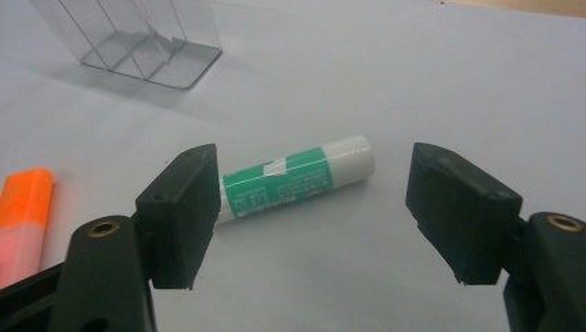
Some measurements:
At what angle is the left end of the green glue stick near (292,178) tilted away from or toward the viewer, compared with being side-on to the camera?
7° toward the viewer.

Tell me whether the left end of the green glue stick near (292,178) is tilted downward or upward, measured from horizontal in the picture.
Downward.

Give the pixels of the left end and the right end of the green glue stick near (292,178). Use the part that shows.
(211,203) and (373,153)

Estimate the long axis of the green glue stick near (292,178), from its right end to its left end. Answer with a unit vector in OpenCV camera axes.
(-0.95, 0.29, -0.12)

